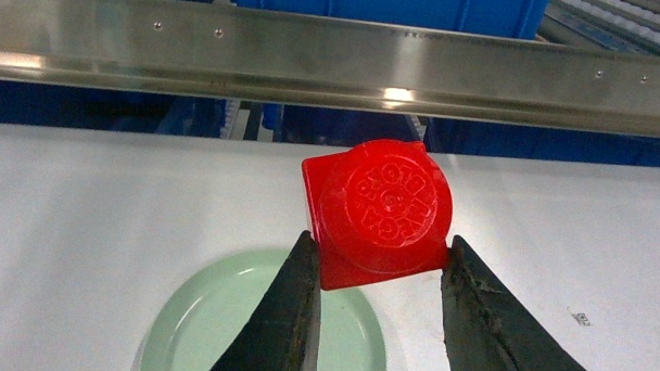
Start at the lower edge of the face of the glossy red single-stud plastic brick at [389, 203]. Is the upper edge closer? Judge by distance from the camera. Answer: nope
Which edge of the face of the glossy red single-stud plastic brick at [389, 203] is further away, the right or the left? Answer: the right edge
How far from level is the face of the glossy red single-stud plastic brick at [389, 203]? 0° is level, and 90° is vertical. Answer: 22°
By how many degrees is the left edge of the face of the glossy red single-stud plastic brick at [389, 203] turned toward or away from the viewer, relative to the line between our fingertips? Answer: toward the viewer by 9°
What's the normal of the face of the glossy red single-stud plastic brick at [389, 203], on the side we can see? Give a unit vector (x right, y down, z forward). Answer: [0.14, -0.39, -0.91]
